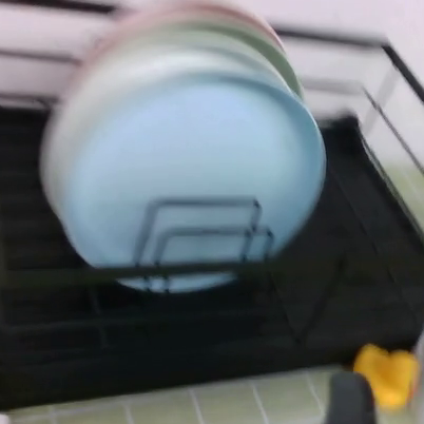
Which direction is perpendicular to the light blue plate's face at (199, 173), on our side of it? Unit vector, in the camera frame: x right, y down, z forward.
[0.31, 0.47, -0.82]
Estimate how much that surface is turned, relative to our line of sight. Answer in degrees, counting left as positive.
-19
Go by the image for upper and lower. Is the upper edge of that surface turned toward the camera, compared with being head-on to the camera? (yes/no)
yes
